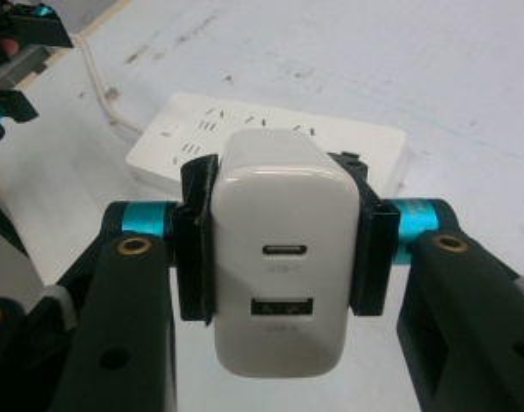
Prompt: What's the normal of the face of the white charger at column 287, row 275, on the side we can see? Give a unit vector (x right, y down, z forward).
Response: [0.08, 0.32, -0.94]

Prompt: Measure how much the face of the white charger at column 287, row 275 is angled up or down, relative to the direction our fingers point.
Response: 1° down

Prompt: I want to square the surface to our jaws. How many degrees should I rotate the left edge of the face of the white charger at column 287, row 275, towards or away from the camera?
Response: turn it 1° away from the camera

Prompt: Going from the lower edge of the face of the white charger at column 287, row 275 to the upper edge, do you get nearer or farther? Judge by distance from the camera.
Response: nearer

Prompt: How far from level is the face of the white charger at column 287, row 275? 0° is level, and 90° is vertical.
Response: 55°

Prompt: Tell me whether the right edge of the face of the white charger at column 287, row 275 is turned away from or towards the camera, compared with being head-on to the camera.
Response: away

